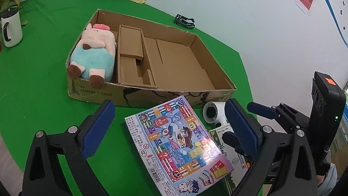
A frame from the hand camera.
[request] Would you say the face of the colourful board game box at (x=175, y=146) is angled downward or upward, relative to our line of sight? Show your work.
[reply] Normal (right, down, forward): [0.05, -0.53, -0.85]
Result: Up
